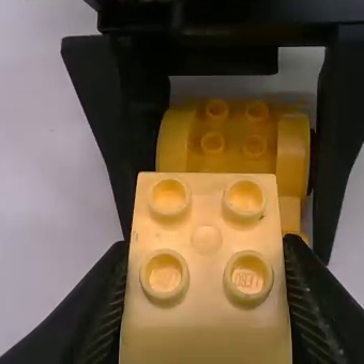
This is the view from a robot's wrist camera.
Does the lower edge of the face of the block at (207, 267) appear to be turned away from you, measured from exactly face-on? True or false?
False.
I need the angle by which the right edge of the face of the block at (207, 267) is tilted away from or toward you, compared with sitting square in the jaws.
1° toward me.
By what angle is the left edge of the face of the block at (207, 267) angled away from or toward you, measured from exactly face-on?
1° away from me.
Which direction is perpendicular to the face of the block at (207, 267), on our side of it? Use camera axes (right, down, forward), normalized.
(-0.07, -0.43, -0.90)
